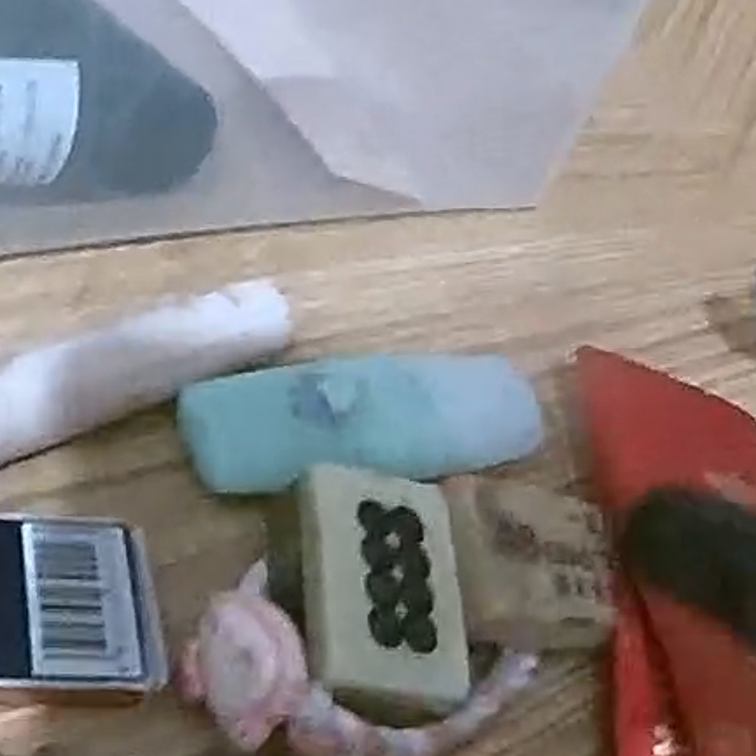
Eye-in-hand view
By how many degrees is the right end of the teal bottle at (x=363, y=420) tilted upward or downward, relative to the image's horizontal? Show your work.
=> Ends: right (x=546, y=408); left (x=177, y=432)
Result: 4° up
